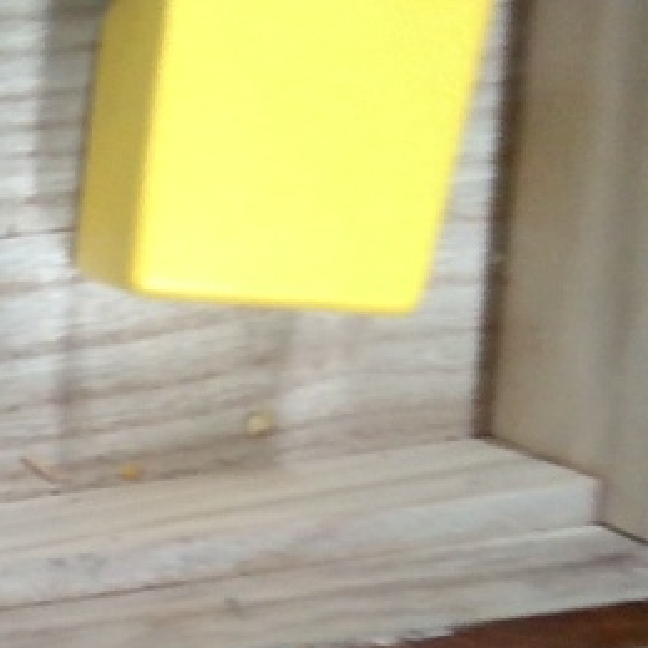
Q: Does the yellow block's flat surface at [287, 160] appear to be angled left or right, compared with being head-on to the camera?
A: Right.
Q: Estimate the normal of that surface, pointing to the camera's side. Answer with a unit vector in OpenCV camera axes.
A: [0.39, 0.06, -0.92]
